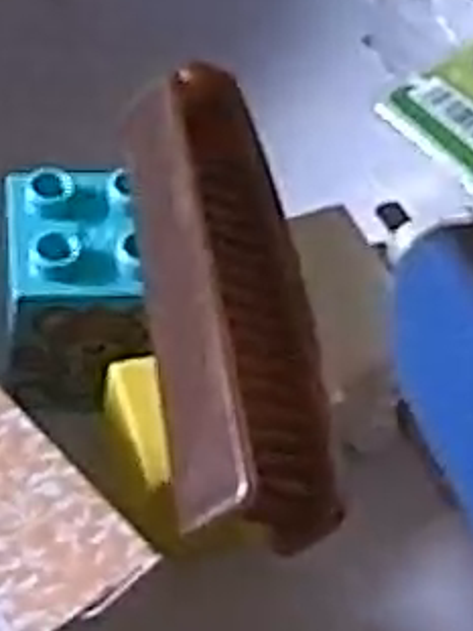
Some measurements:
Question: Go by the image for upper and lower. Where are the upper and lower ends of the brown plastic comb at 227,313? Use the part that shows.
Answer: 175,68 and 271,558

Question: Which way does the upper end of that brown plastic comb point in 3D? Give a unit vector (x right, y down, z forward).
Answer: (-0.18, -0.84, 0.50)

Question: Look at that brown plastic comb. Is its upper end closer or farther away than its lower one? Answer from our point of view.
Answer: farther away

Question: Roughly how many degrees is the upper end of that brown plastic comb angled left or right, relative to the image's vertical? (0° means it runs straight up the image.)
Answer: 11 degrees left

